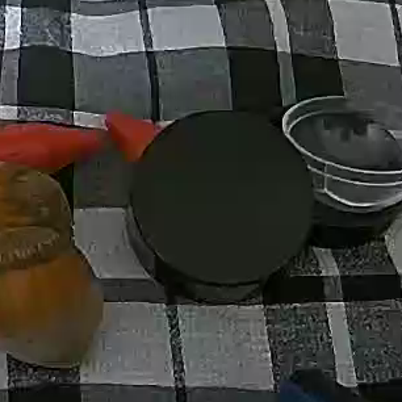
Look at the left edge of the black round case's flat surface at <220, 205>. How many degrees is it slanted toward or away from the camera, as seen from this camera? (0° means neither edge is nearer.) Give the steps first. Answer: Normal (right, down, forward): [0.10, -0.38, -0.92]
Result: toward by 7 degrees
